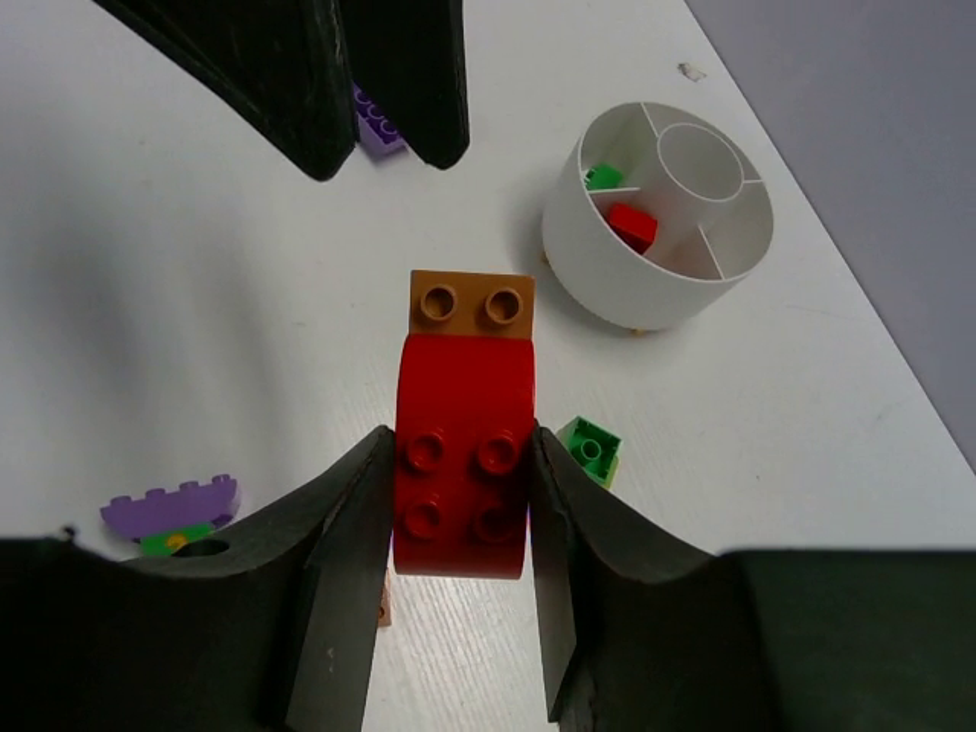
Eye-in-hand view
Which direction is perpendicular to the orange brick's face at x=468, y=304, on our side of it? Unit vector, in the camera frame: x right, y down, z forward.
x=0.03, y=0.07, z=-1.00
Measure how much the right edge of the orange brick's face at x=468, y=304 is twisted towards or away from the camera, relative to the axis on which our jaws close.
away from the camera by 2 deg
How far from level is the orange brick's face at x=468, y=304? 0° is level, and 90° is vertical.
30 deg
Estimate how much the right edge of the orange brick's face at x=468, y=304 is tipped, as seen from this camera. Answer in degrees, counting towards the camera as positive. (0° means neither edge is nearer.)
0
